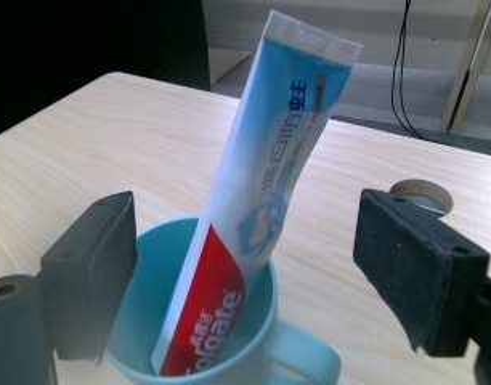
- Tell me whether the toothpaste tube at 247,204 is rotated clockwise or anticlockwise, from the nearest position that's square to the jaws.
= clockwise
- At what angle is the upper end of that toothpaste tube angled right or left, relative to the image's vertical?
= 22 degrees right
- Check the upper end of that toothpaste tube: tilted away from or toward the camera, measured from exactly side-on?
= toward
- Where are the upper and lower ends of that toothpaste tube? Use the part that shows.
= 319,27 and 175,381
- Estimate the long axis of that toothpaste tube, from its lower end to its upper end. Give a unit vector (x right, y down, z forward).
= (0.35, -0.87, -0.34)
